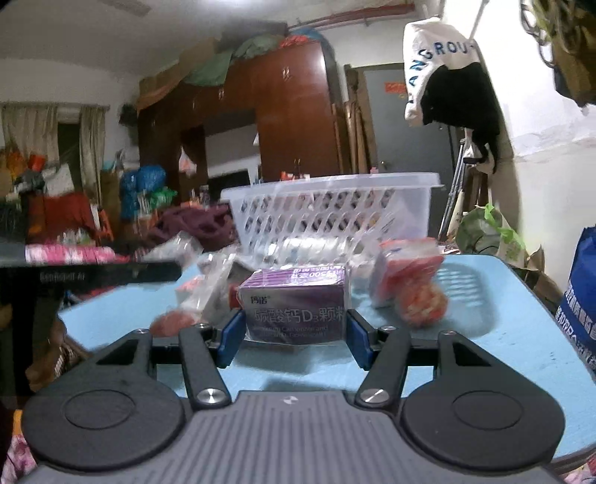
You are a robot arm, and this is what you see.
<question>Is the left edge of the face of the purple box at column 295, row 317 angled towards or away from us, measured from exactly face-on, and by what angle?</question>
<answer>9 deg away from us.</answer>
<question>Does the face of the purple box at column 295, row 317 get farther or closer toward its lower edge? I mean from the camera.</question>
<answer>Farther.</answer>
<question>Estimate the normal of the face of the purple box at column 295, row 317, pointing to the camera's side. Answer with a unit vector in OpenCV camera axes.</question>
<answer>(-0.14, 0.18, -0.97)</answer>
